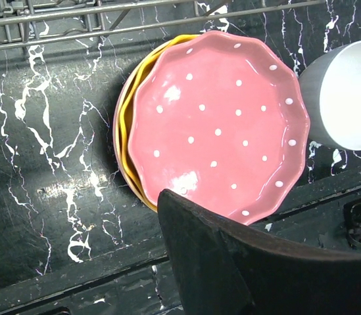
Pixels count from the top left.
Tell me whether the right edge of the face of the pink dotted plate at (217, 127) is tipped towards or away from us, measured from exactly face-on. Away.
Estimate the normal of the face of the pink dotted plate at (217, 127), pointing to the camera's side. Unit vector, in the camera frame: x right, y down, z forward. x=0.48, y=0.04, z=-0.87
